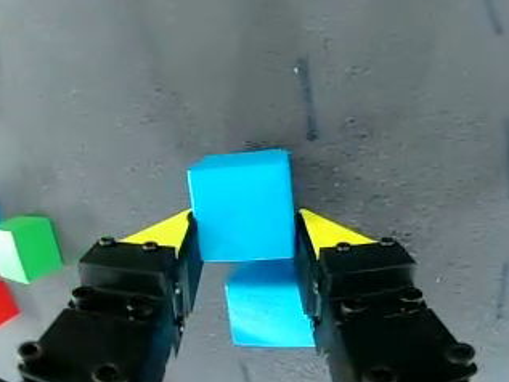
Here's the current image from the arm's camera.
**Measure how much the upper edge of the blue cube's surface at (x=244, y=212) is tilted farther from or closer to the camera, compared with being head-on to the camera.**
closer to the camera by 21°

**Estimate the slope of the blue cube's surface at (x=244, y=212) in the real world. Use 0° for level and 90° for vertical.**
8°

